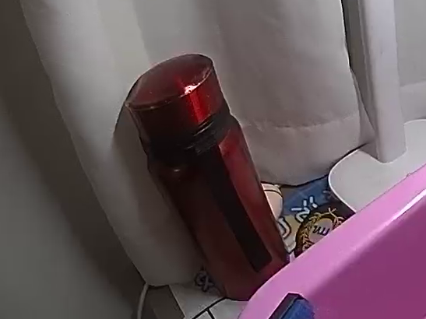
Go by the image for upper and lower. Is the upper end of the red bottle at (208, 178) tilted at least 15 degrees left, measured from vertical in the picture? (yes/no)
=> yes
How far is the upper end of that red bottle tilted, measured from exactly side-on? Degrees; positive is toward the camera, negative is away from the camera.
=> 30
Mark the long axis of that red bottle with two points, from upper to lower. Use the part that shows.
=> (163, 62) and (264, 289)
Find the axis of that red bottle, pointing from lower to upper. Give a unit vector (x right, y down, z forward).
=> [-0.37, -0.82, -0.45]
